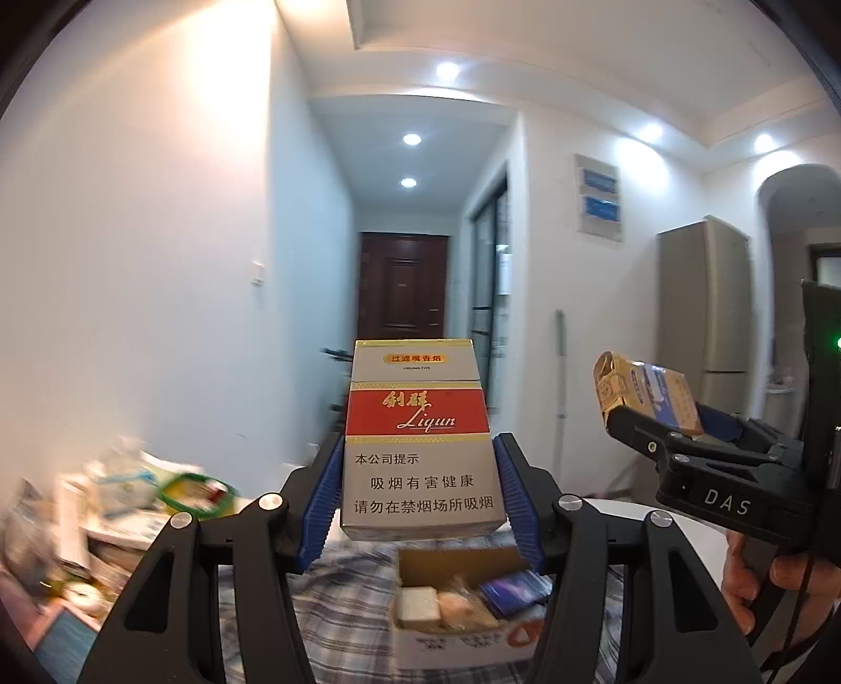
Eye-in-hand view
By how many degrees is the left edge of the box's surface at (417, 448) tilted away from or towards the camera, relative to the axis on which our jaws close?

2° towards the camera.

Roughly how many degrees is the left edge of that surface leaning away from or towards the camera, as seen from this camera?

3° towards the camera.

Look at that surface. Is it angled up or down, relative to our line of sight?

Up.

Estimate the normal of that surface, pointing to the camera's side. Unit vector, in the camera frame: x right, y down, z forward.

x=0.05, y=-0.72, z=-0.69

